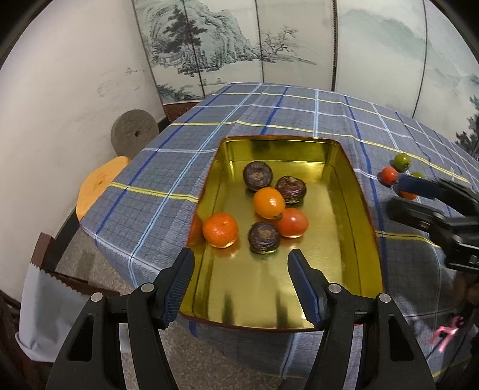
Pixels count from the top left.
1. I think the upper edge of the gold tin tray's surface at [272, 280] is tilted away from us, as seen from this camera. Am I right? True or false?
True
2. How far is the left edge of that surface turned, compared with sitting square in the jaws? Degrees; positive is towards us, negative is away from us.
-7
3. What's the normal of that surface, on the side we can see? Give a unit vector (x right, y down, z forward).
(-0.11, -0.64, -0.76)
